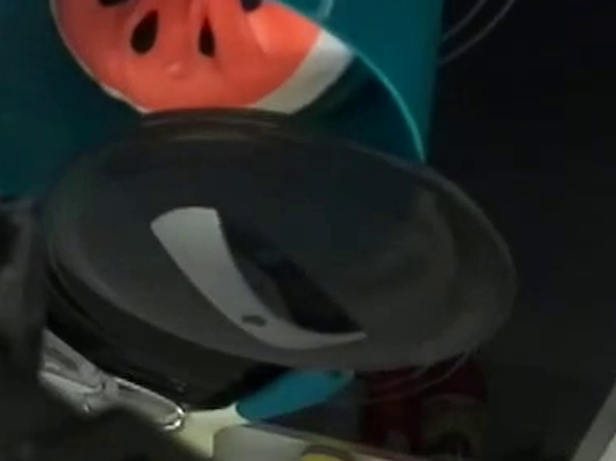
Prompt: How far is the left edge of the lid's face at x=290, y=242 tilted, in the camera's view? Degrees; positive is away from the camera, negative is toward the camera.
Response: 8

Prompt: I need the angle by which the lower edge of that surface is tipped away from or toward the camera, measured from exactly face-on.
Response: 53° away

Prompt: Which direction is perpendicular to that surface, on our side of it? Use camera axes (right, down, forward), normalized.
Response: (-0.07, 0.80, -0.60)

